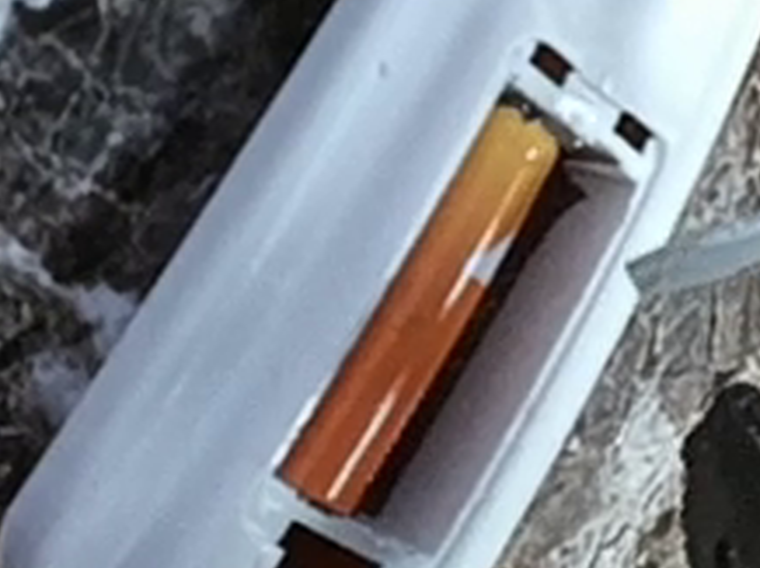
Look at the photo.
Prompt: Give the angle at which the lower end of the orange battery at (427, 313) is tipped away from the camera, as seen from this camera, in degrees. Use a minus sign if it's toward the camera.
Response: -8

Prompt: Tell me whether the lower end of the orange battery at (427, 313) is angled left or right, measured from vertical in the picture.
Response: Left.

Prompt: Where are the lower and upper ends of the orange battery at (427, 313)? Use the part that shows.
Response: (312, 503) and (535, 118)

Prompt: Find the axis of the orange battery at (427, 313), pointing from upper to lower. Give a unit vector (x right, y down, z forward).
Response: (-0.49, 0.86, -0.14)

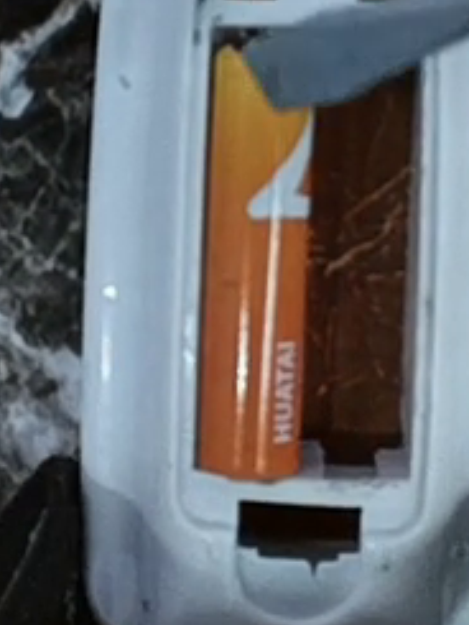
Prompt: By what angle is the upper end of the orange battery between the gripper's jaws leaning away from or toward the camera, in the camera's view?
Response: 4 degrees toward the camera.

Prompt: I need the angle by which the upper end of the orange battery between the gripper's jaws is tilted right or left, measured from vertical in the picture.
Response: 2 degrees right.

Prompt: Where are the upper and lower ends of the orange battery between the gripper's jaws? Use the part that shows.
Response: (259, 47) and (246, 478)

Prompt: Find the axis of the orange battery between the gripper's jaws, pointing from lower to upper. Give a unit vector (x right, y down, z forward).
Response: (0.03, -0.99, -0.12)

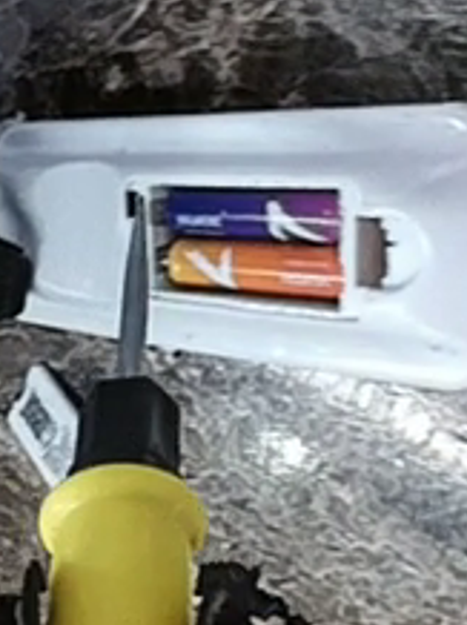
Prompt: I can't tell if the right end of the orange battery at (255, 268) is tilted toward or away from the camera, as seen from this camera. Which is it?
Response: Toward the camera.

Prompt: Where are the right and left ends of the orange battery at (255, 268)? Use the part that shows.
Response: (343, 274) and (167, 261)

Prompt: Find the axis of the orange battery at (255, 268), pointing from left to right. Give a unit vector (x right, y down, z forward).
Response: (0.79, 0.09, -0.61)

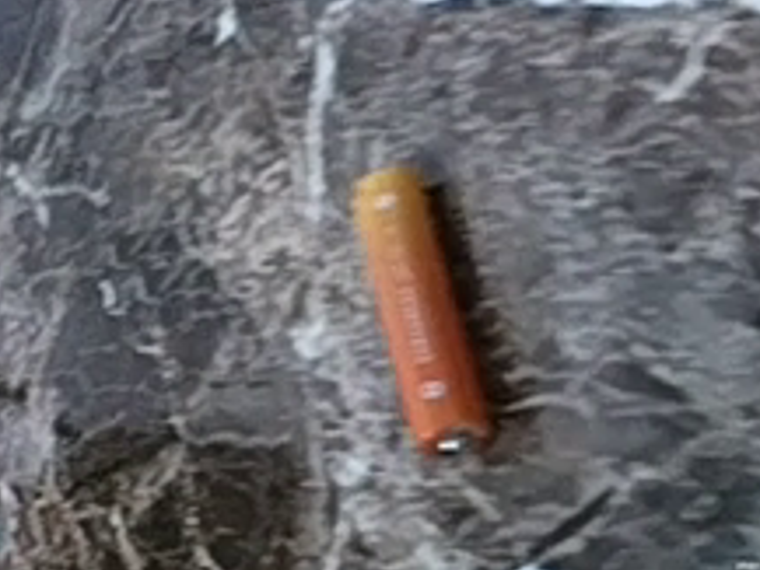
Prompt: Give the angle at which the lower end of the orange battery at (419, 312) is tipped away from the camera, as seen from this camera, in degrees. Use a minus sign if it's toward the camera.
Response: -32

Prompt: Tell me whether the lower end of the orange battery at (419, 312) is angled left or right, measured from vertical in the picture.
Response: Right.

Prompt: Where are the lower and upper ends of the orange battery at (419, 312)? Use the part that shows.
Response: (462, 452) and (379, 171)

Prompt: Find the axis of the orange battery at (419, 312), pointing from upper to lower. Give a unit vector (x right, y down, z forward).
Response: (0.24, 0.80, -0.55)

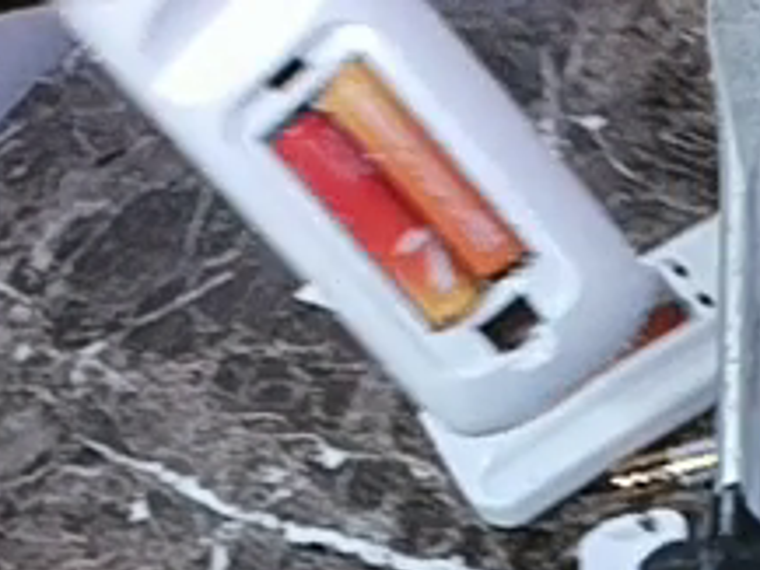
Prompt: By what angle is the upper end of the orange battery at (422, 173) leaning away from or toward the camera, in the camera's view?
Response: 3 degrees away from the camera.

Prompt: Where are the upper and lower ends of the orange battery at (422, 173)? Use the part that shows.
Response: (335, 75) and (508, 272)

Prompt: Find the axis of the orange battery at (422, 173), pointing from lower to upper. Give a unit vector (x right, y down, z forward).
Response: (-0.66, -0.75, 0.00)

